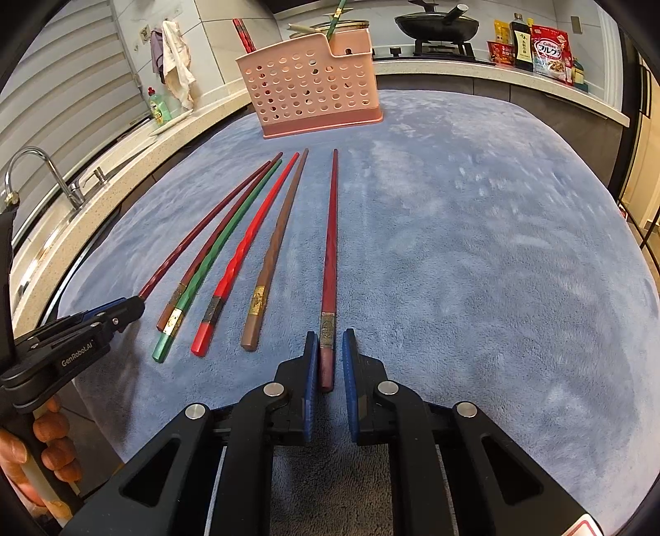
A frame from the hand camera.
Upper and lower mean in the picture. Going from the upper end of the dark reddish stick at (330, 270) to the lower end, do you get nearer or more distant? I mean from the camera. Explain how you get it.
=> Ends: lower (325, 392); upper (335, 149)
Axis, upper to lower (right, down, forward): [-0.03, 0.76, -0.65]
Result: Nearer
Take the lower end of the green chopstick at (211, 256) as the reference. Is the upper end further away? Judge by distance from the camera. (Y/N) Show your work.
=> Ends: upper (281, 159); lower (156, 361)
Axis, lower to upper (right, down, forward): [0.23, -0.76, 0.60]
Result: Y
